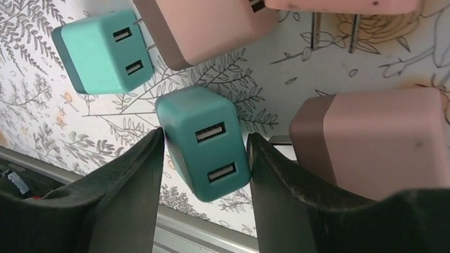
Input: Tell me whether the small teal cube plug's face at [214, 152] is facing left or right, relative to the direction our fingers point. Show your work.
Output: Normal (right, down, forward): (0.29, 0.29, -0.91)
Fingers: (-0.03, -0.82, 0.58)
Result: Right.
